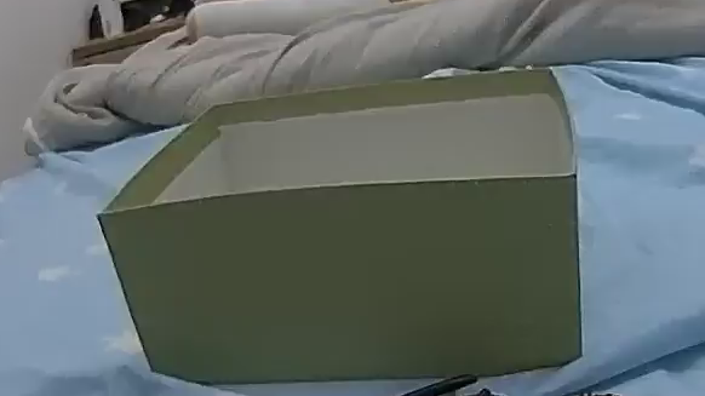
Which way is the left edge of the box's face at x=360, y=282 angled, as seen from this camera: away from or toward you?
Away
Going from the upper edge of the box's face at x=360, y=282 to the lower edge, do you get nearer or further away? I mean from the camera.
Further away
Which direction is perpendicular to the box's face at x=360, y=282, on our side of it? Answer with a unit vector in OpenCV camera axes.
(-0.21, 0.37, -0.90)
